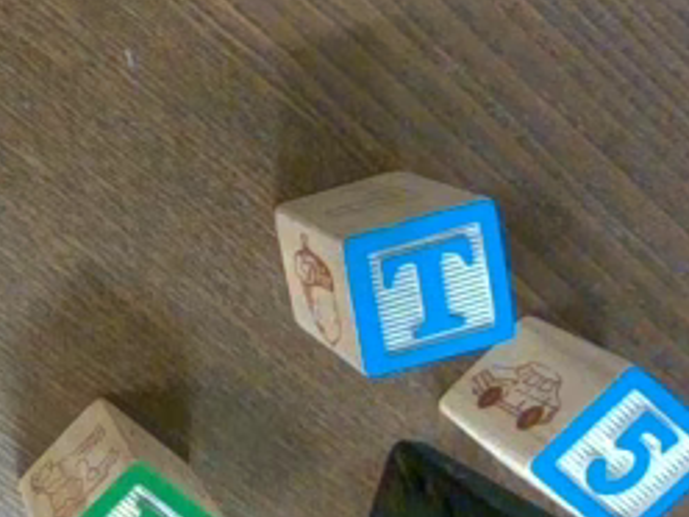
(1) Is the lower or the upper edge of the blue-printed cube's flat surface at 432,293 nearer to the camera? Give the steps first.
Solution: Normal (right, down, forward): [0.43, 0.26, -0.86]
Result: upper
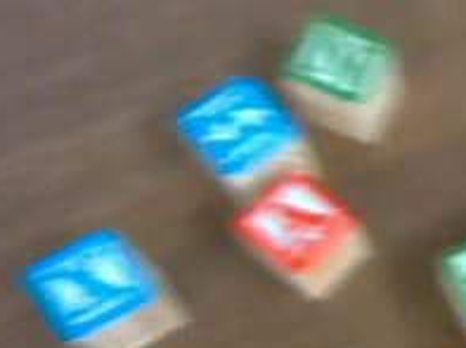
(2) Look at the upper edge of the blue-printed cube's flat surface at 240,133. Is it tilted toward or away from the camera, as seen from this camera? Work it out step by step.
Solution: Normal (right, down, forward): [-0.33, -0.40, -0.85]
Result: away
